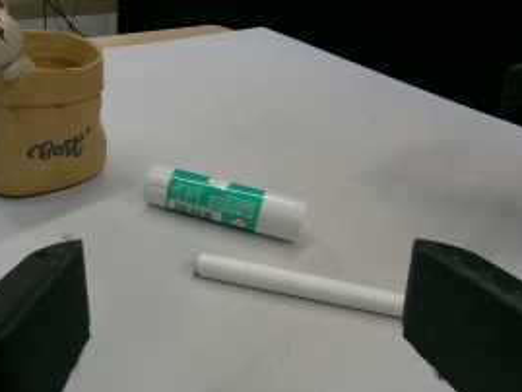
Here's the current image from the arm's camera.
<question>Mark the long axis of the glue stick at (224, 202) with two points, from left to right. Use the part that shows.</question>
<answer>(146, 182) and (303, 222)</answer>
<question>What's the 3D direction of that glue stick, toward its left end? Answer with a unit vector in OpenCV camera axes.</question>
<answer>x=-0.97, y=-0.25, z=0.03</answer>
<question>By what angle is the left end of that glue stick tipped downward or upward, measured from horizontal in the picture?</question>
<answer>up by 14 degrees</answer>
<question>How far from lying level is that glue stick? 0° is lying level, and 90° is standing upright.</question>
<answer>1 degree</answer>
